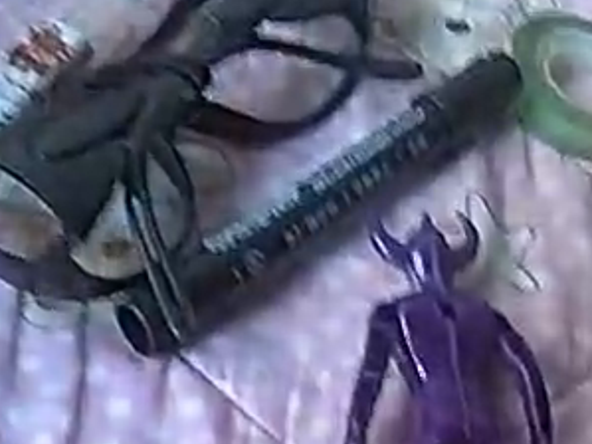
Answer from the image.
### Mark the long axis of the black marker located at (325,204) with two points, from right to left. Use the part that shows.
(515,64) and (127,339)

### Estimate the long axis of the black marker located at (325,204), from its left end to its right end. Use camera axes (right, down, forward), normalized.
(0.71, -0.47, 0.53)

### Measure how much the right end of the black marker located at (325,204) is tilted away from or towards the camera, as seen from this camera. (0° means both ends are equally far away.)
35° away from the camera

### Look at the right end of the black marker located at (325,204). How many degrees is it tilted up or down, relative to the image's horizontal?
35° up

